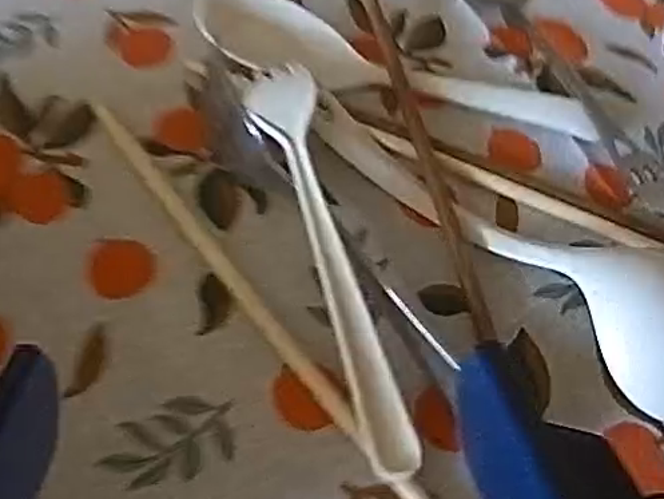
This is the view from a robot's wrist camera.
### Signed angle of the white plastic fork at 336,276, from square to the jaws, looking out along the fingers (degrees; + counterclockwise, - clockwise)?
20

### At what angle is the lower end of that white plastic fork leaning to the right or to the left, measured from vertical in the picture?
Right by 18°.

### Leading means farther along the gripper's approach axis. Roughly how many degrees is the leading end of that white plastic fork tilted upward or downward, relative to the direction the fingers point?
Up by 52°.

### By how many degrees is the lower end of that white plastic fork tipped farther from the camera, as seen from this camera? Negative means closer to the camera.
-12

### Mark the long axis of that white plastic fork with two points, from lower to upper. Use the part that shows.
401,480 and 269,72

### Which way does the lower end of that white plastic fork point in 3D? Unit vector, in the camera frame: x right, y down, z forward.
[0.30, 0.92, -0.23]

